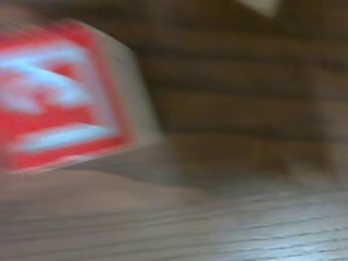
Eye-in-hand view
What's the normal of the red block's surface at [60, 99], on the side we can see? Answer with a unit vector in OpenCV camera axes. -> x=-0.21, y=0.06, z=-0.98
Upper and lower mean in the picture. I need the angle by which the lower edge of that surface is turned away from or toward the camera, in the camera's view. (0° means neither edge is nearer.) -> Away from the camera by 1°
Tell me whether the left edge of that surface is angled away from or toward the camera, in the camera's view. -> Away from the camera
